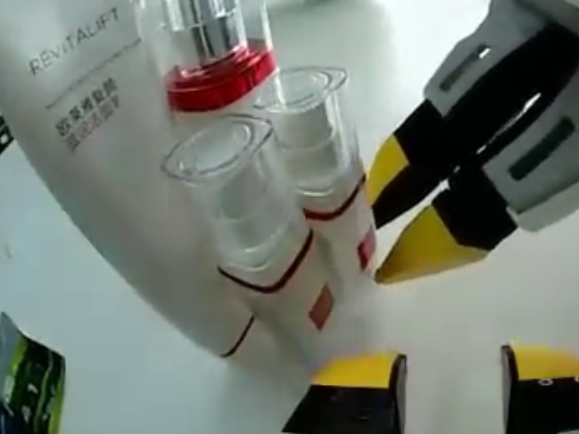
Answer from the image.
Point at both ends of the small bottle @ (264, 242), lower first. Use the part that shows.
(334, 353) and (209, 123)
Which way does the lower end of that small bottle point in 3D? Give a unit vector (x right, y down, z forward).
[0.34, 0.75, 0.57]
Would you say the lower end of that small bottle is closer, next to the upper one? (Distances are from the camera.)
no
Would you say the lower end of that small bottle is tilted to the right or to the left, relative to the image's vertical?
right
